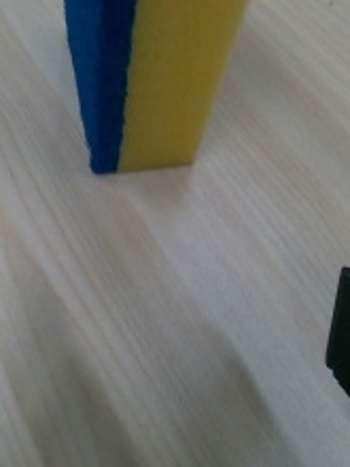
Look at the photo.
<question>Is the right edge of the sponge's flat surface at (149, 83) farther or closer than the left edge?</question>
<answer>Farther</answer>
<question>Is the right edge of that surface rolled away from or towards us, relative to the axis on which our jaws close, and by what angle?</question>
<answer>Away from us by 8°</answer>
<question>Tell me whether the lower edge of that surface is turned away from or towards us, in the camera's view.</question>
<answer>Away from us</answer>
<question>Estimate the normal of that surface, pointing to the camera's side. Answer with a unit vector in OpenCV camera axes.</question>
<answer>(0.19, 0.89, -0.41)</answer>
